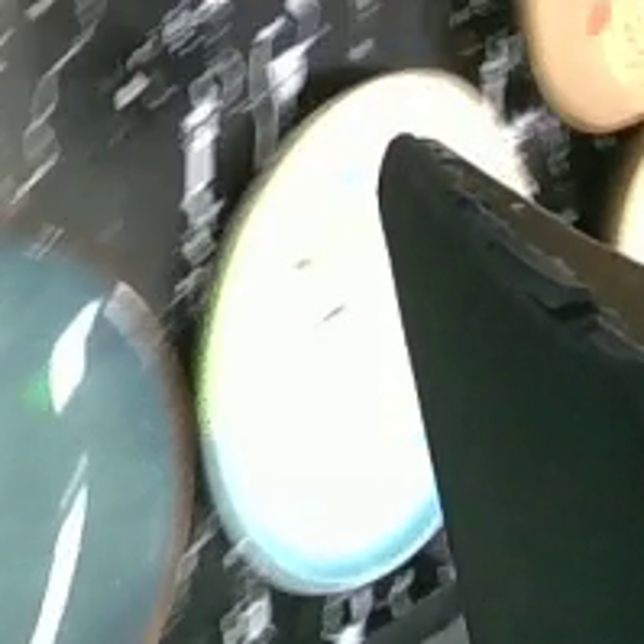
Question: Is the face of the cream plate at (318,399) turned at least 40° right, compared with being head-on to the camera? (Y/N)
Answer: Y

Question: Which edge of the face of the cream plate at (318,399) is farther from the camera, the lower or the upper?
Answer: lower

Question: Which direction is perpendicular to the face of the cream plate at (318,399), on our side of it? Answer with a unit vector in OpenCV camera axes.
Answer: x=0.78, y=0.22, z=-0.58

